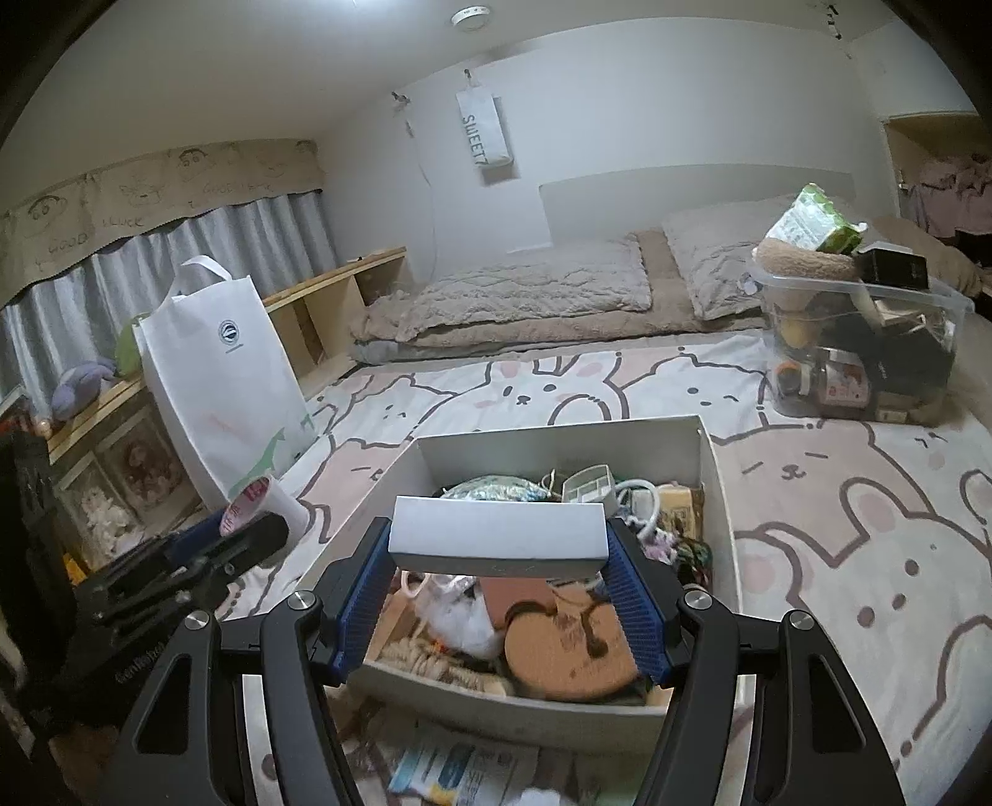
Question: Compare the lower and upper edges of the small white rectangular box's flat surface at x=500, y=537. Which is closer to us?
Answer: lower

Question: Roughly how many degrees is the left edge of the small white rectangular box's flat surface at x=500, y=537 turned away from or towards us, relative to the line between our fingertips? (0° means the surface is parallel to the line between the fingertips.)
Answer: 1 degree towards

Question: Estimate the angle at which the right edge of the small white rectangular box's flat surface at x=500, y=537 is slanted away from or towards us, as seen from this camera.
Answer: 2 degrees away

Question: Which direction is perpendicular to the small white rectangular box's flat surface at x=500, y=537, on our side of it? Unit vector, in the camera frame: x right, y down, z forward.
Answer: x=0.02, y=-0.68, z=-0.73

